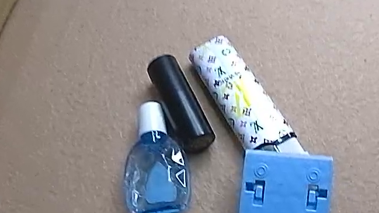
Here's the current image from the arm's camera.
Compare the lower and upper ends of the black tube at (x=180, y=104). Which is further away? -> upper
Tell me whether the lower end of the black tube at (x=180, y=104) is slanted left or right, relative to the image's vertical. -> right
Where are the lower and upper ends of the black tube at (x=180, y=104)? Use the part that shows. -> (x=201, y=152) and (x=159, y=56)
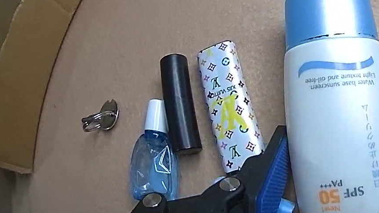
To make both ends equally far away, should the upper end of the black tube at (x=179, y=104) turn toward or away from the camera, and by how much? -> turn it 17 degrees toward the camera
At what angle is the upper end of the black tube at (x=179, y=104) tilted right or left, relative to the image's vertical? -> 7 degrees left
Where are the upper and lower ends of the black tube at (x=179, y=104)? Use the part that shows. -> (x=174, y=53) and (x=187, y=153)
